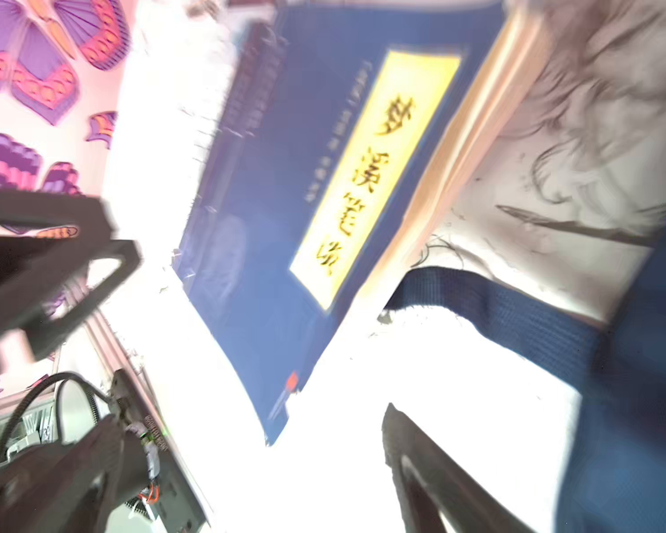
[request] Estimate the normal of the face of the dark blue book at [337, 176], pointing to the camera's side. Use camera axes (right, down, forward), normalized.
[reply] x=-0.59, y=-0.04, z=-0.80
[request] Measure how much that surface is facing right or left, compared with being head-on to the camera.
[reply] left by 37°
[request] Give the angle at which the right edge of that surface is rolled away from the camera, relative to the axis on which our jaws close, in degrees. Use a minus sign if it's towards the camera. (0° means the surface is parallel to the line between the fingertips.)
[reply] -51
